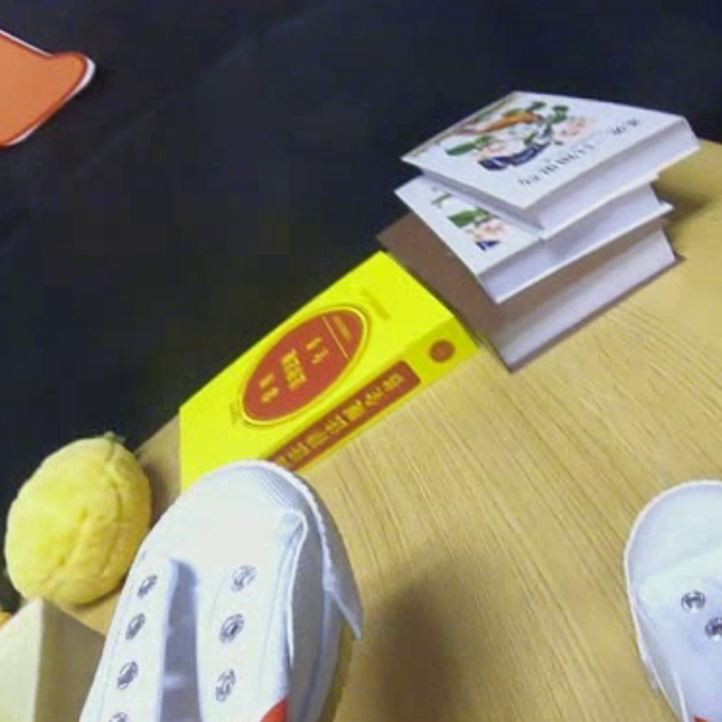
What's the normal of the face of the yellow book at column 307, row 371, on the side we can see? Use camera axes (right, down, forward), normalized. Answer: (-0.58, -0.65, -0.49)
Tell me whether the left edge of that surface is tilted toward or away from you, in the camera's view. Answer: away
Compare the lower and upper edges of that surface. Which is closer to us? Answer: lower
